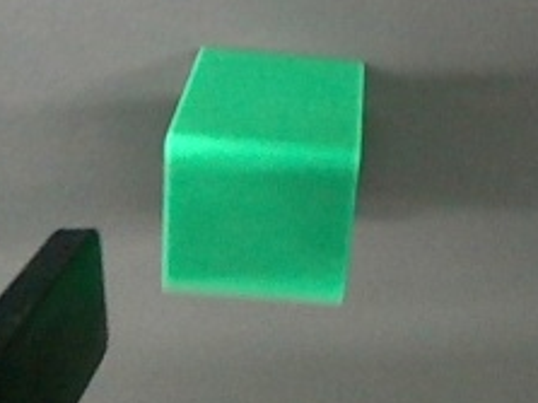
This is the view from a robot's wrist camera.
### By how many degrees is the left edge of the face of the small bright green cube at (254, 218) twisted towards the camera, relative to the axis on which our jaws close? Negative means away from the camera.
-1

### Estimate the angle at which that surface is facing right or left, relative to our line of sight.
10° left

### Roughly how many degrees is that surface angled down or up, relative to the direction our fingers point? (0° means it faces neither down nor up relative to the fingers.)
14° down

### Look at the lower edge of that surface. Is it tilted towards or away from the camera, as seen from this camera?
away

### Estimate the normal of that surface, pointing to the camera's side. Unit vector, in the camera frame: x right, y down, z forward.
(-0.13, 0.57, -0.81)

